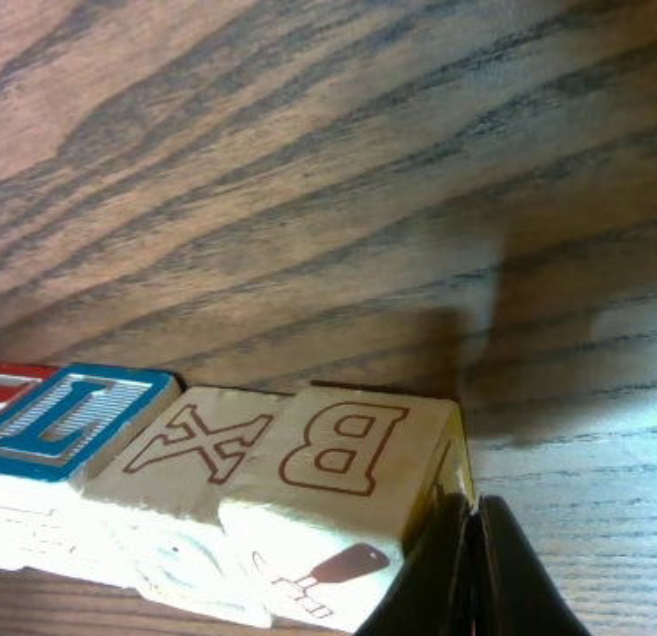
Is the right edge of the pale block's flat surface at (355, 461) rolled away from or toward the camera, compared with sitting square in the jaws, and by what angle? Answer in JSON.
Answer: {"direction": "toward", "degrees": 3}
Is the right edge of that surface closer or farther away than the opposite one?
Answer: closer
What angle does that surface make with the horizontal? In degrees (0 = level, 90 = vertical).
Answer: 87 degrees
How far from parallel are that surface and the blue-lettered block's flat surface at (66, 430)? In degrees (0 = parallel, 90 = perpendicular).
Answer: 5 degrees
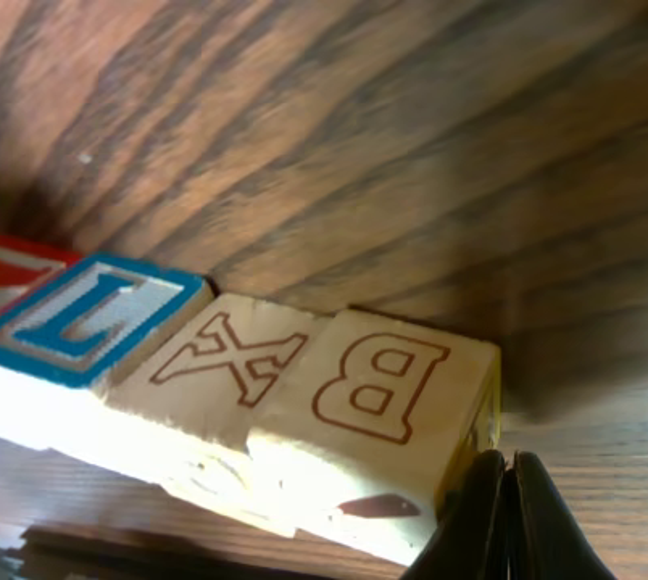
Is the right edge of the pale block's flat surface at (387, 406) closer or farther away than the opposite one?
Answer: closer
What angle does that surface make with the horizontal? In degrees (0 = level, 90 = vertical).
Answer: 87 degrees
